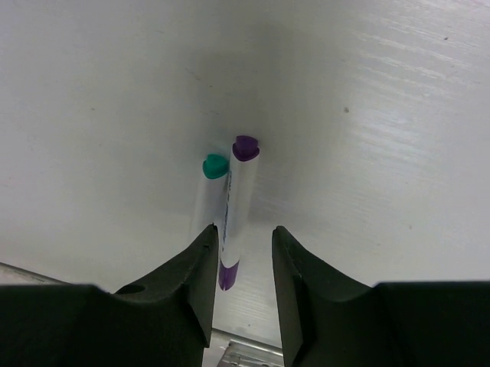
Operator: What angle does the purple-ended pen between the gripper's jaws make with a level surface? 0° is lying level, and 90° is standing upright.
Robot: 2 degrees
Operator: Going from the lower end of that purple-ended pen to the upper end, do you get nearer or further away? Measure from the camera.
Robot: Nearer
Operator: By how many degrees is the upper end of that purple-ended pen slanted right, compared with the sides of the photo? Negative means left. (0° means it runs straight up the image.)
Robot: 9
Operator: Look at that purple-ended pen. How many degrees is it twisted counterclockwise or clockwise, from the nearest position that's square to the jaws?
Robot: Clockwise by 8 degrees
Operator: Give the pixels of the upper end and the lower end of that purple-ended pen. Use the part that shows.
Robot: (248,136) and (224,290)
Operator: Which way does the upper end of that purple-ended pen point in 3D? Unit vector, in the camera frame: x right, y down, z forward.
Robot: x=0.12, y=-0.77, z=-0.63
